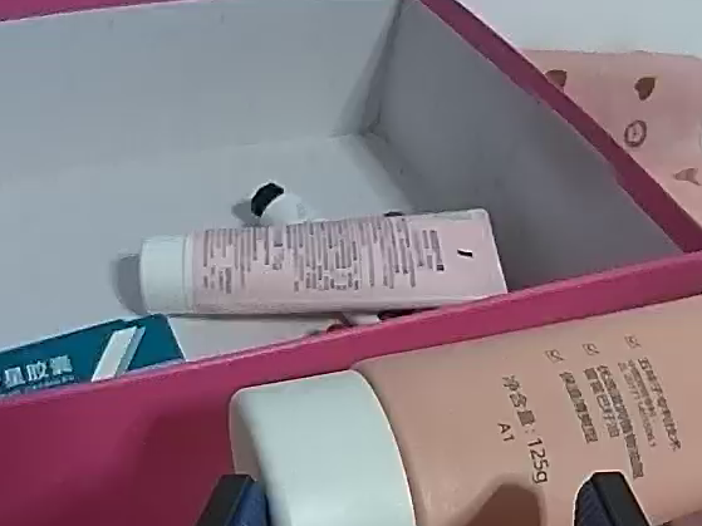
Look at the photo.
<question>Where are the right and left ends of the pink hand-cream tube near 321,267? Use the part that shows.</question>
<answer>503,252 and 140,283</answer>
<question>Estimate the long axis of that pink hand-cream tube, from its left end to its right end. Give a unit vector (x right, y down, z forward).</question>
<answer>x=0.98, y=-0.08, z=0.15</answer>
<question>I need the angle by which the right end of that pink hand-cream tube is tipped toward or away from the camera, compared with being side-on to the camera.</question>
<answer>7° away</answer>
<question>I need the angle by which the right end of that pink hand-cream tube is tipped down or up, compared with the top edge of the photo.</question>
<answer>5° up</answer>
